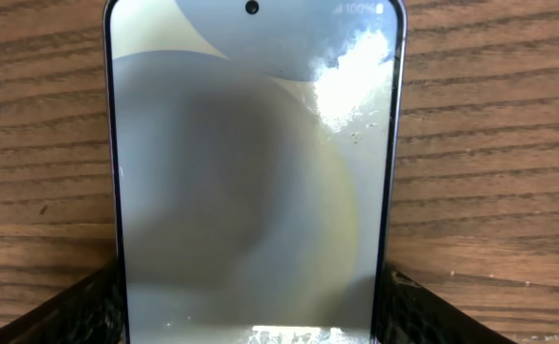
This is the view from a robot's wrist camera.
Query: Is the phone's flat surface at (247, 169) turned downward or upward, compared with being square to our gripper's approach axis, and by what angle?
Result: Up by 14 deg.
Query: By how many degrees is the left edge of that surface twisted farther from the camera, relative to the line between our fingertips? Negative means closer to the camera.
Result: 3
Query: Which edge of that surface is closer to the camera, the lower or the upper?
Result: Upper.
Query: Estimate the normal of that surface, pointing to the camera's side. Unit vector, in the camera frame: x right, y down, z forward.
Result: x=0.03, y=0.21, z=-0.98
